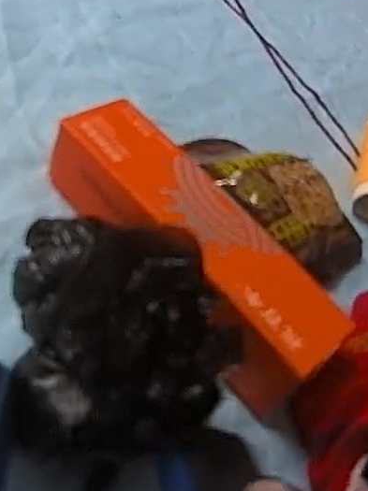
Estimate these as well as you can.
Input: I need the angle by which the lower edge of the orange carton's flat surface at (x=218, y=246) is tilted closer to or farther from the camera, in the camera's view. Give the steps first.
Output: Normal (right, down, forward): x=0.28, y=-0.58, z=-0.76
Result: Closer to the camera by 38 degrees.
